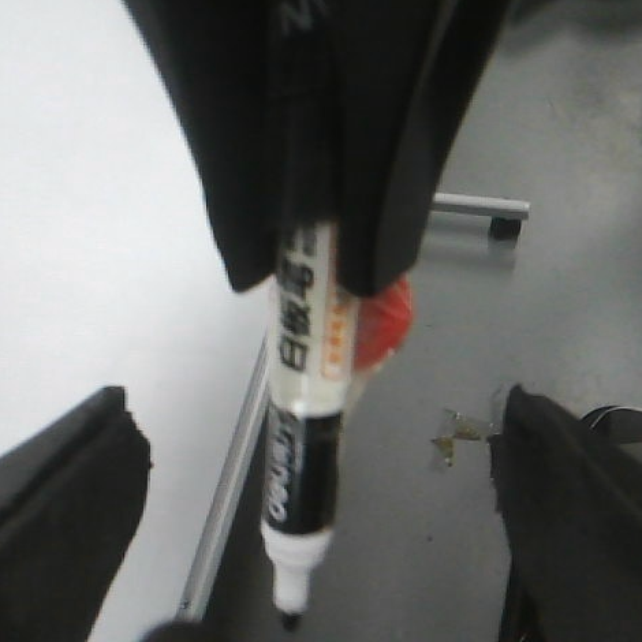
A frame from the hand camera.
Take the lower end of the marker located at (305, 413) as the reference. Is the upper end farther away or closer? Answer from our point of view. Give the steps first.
Ends: upper (314, 222); lower (295, 629)
Axis, lower to upper (right, down, forward): x=0.05, y=-0.88, z=-0.48
Result: Closer
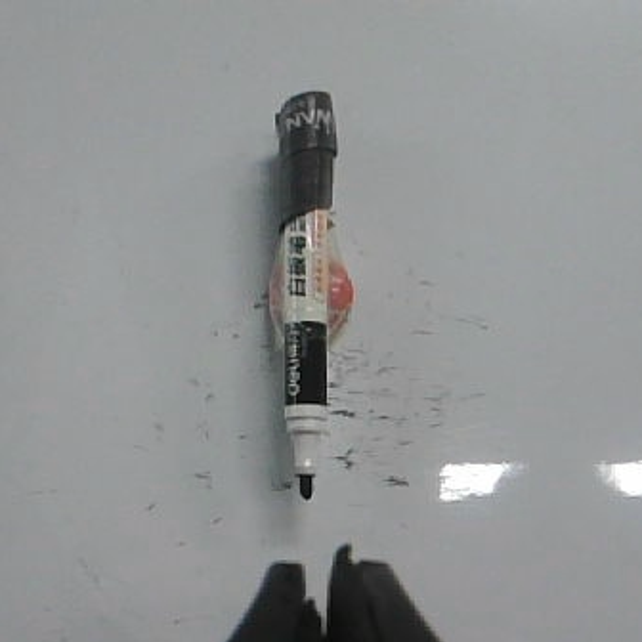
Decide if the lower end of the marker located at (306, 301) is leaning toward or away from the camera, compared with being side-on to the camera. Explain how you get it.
Ends: lower (305, 497); upper (307, 92)
Axis, upper to lower (right, down, forward): x=0.00, y=0.98, z=-0.20
Result: Toward the camera
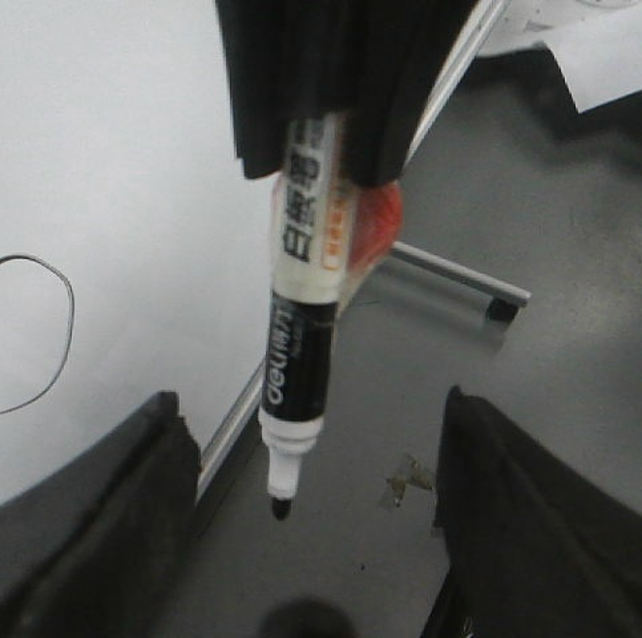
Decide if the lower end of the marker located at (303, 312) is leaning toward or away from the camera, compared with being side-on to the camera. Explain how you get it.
Ends: lower (284, 519); upper (321, 111)
Axis, upper to lower (right, down, forward): x=-0.09, y=0.94, z=0.33
Result: Away from the camera
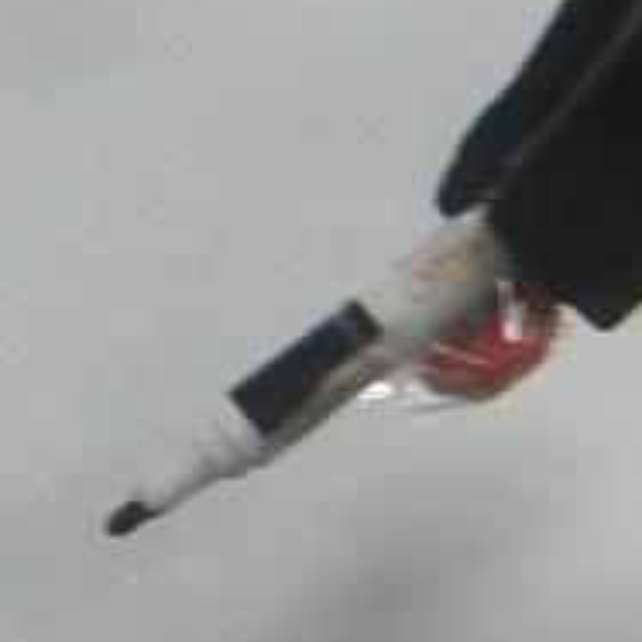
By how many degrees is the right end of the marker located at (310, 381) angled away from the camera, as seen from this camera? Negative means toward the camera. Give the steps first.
Ends: right (502, 237); left (109, 531)
Axis, left to right (right, down, forward): x=0.79, y=-0.62, z=-0.04
Result: -4
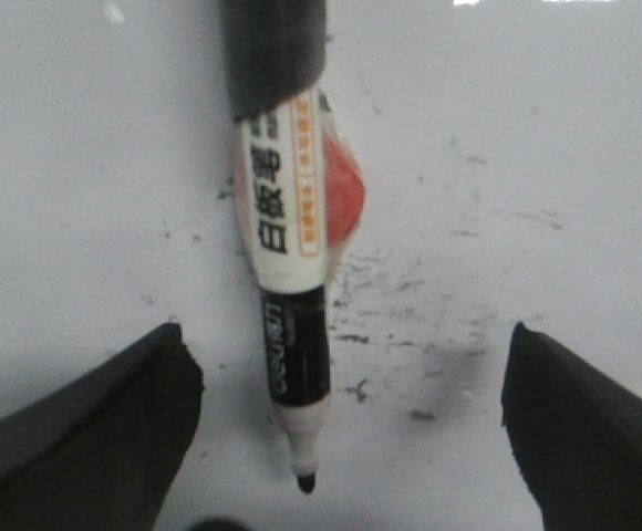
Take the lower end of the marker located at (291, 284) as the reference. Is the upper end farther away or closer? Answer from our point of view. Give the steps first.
Ends: upper (277, 88); lower (306, 492)
Axis, lower to upper (right, down, forward): x=-0.05, y=-0.92, z=-0.40
Result: Closer
